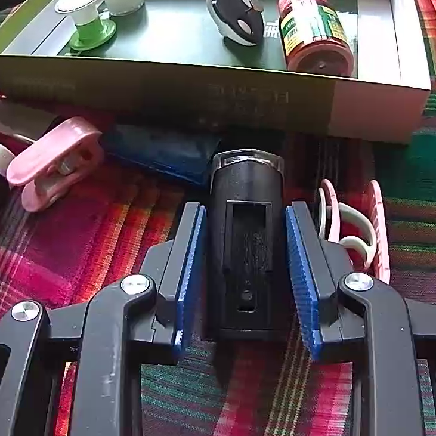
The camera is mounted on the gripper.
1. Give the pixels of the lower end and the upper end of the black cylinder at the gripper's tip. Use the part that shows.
(248, 340) and (244, 148)
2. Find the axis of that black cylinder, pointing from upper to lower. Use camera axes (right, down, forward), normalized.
[-0.01, 0.96, -0.27]
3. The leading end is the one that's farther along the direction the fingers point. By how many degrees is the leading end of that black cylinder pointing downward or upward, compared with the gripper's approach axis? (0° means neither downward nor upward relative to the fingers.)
44 degrees up.
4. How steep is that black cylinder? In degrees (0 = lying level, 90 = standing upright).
10 degrees.
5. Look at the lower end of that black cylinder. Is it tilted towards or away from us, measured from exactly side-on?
Towards.
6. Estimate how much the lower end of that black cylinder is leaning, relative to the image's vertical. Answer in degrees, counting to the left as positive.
-1
